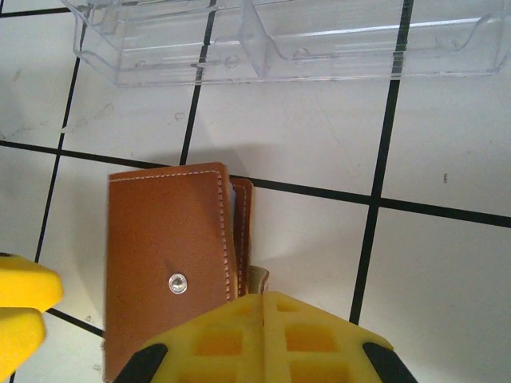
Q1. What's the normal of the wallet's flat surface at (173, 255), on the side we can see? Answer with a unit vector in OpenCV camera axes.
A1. [-0.38, -0.04, -0.93]

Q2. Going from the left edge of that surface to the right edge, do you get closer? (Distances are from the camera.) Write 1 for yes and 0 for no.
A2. 1

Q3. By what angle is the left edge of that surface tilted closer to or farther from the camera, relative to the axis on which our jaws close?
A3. Farther by 21°

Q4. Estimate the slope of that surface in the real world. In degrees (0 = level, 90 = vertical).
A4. 3°

